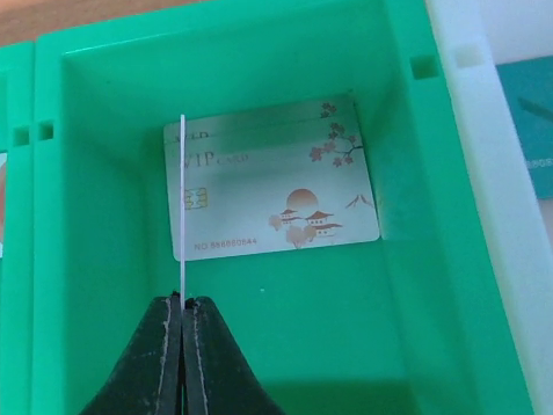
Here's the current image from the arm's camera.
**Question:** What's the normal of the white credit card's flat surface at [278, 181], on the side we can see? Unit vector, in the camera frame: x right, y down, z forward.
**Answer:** (-0.05, -0.14, -0.99)

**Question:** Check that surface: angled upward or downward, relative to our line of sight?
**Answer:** upward

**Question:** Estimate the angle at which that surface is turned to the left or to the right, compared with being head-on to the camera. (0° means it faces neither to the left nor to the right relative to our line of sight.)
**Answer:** to the left by 3 deg

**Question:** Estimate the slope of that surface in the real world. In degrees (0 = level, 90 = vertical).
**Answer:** 2 deg

